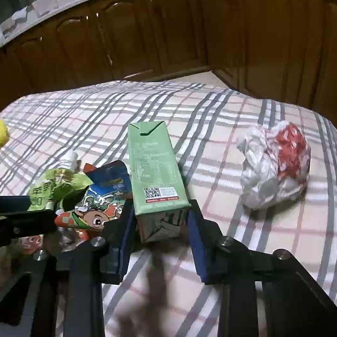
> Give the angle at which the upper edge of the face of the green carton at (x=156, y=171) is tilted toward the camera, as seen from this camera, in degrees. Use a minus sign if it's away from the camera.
-39
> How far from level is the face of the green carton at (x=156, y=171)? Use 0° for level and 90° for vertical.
8 deg.
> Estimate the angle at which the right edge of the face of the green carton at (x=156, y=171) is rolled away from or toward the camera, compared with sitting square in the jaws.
5 deg toward.
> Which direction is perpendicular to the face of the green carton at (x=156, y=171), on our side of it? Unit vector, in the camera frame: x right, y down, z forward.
[-0.04, -0.64, -0.77]
